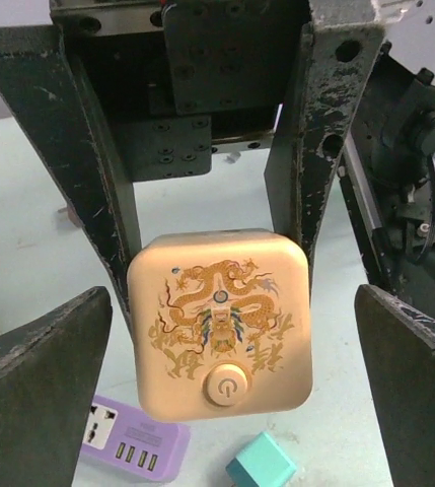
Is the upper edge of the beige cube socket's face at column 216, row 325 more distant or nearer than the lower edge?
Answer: Nearer
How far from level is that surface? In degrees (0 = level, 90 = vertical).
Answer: 37°
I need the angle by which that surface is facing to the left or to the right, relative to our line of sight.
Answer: Right by 3°
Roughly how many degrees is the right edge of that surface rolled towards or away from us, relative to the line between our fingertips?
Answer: Away by 5°
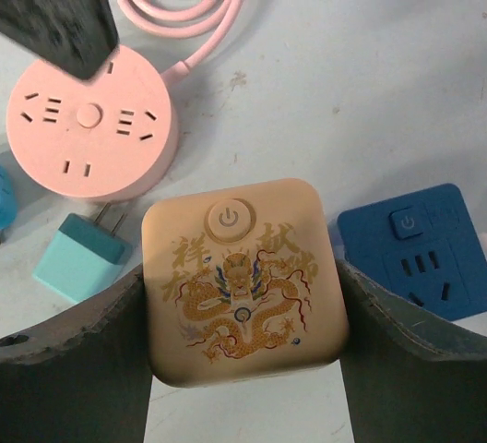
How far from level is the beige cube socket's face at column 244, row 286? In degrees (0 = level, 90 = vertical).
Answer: 16°
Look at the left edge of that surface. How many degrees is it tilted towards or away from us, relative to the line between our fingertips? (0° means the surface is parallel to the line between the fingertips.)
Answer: Away by 3°
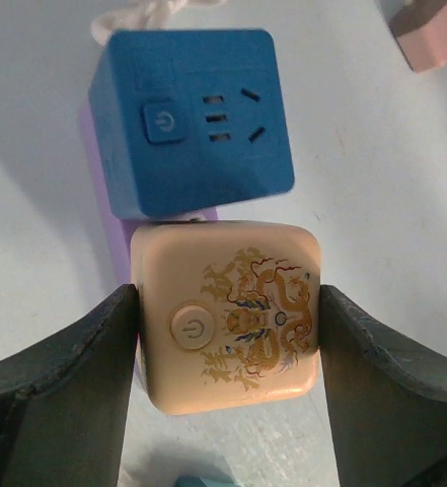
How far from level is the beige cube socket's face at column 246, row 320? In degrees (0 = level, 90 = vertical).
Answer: 14°
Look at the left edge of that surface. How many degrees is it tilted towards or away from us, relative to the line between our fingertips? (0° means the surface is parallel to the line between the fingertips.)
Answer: Towards by 15°
